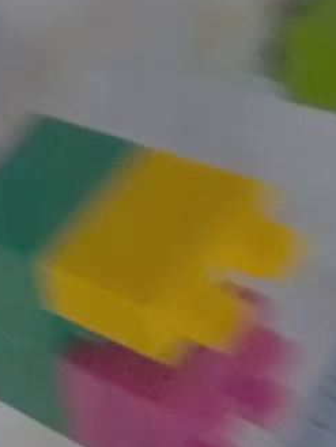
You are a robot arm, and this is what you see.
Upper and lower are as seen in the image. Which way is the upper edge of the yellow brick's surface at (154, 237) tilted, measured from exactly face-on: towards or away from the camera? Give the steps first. Normal (right, down, forward): x=-0.08, y=-0.71, z=-0.70
Result: away
